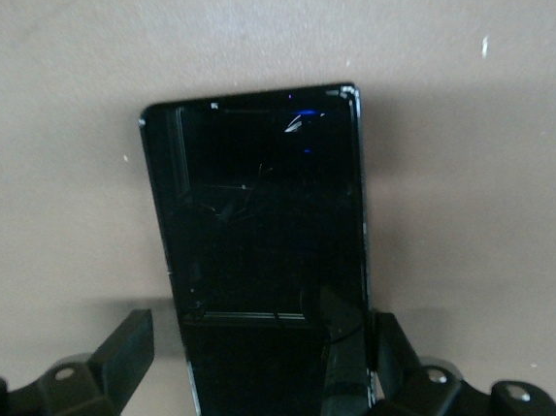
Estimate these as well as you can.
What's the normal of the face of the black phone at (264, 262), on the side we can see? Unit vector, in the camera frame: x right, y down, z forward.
x=-0.11, y=0.33, z=-0.94
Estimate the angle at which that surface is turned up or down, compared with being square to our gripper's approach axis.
Down by 9 deg.
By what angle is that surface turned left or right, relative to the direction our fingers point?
Left by 5 deg.
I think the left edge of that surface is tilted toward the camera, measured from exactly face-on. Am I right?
No.
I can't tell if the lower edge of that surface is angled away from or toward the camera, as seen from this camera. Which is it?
Away.
